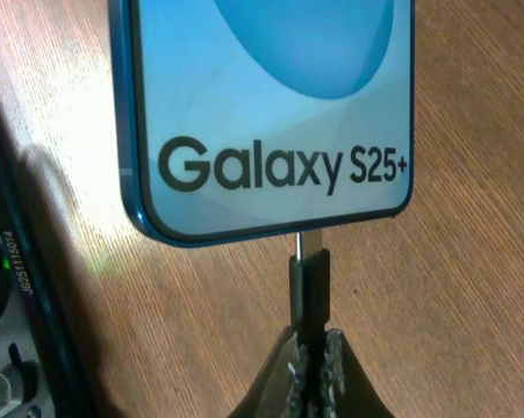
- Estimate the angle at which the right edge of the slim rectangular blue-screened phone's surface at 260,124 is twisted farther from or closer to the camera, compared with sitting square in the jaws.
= 43° farther
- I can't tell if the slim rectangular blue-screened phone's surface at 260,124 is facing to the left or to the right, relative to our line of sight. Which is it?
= right
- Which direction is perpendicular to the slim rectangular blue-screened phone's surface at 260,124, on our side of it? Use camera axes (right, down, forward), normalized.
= x=0.56, y=0.06, z=-0.82
